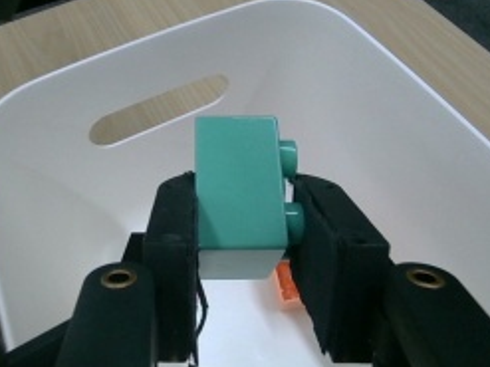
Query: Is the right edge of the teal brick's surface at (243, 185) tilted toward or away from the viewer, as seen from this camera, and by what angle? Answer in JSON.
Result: {"direction": "away", "degrees": 1}
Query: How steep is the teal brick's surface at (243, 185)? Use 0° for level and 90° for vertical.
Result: 8 deg
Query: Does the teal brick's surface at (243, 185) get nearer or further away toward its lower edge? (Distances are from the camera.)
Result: nearer
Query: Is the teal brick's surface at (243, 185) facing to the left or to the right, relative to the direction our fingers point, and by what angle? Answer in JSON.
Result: {"direction": "left", "degrees": 5}
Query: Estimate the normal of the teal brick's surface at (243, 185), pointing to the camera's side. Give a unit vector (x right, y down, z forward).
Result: x=0.02, y=-0.40, z=-0.92
